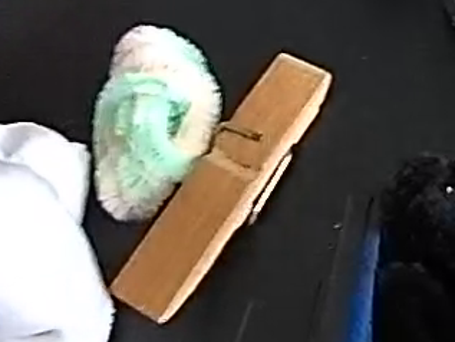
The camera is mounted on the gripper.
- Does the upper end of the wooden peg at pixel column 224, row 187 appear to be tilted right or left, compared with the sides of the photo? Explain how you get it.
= Ends: upper column 313, row 59; lower column 137, row 316
Result: Right
